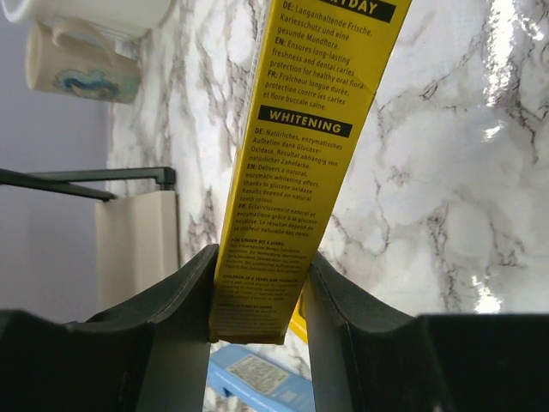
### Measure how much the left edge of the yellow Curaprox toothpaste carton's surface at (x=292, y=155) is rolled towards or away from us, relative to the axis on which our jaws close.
towards us by 10°

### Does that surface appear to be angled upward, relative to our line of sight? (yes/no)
no

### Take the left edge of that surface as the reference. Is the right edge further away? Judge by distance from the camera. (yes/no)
yes

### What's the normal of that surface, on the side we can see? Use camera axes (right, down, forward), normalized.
(0.17, 0.46, -0.87)

